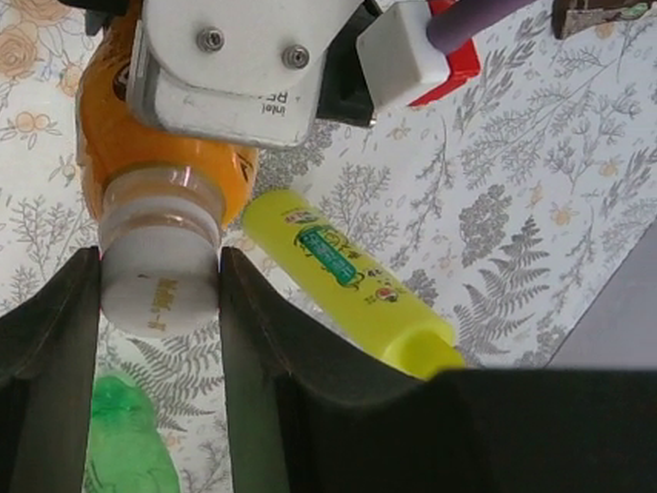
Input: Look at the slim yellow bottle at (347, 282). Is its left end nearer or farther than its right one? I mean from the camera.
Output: farther
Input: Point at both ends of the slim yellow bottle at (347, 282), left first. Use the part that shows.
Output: (255, 197) and (451, 377)
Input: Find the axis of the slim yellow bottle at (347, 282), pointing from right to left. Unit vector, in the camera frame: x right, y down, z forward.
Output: [-0.52, -0.46, 0.72]
